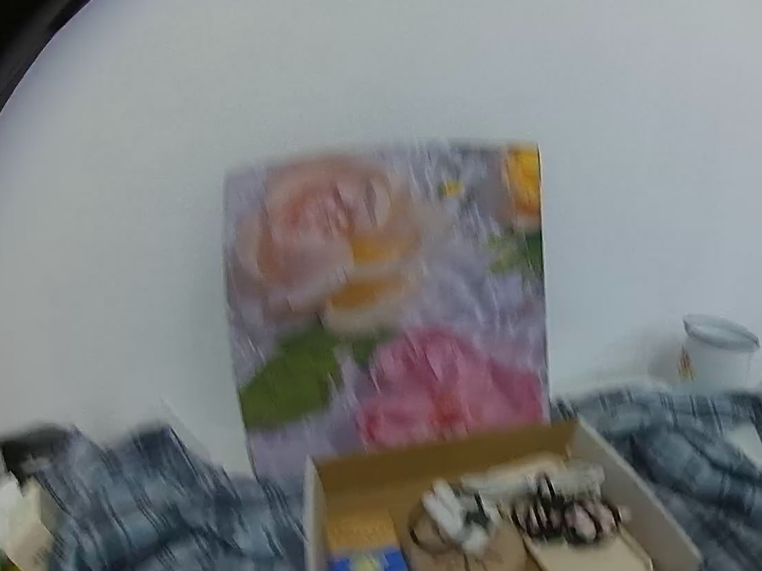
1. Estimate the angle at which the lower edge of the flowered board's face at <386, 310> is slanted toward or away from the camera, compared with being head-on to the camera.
2 deg toward the camera
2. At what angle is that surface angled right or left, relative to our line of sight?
2 deg right
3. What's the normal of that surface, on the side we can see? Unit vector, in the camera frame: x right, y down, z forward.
(0.02, -0.09, -1.00)
